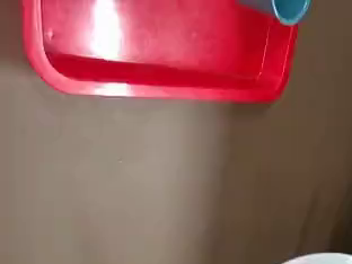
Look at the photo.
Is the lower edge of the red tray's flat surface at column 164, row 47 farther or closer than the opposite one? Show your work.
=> Normal (right, down, forward): x=0.65, y=0.30, z=-0.70
Result: Farther.
